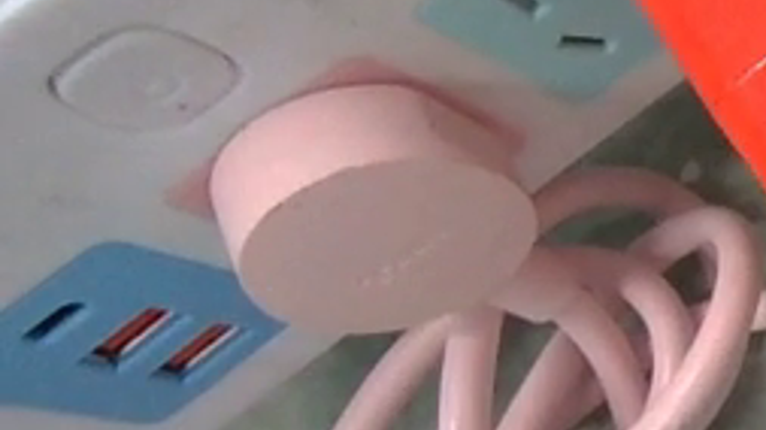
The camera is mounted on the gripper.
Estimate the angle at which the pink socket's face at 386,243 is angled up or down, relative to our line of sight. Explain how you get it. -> Normal (right, down, forward): (0.19, 0.72, -0.67)
Result: 48° down
